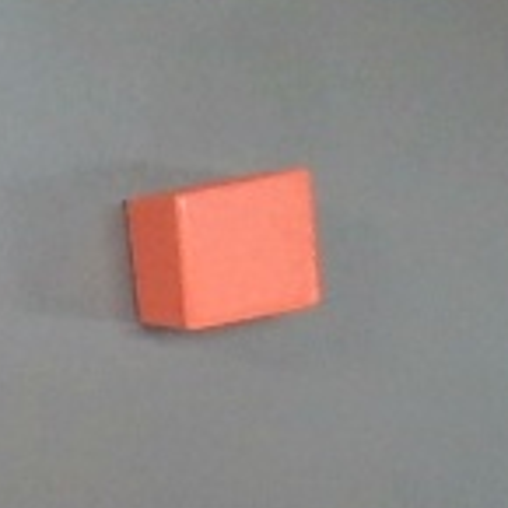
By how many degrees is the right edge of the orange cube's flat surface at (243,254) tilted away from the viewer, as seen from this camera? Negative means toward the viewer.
25
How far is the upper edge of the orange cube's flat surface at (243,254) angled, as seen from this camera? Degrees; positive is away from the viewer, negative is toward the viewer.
-1
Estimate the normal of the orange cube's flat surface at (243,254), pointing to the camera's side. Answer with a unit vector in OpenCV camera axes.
(0.43, 0.02, -0.90)
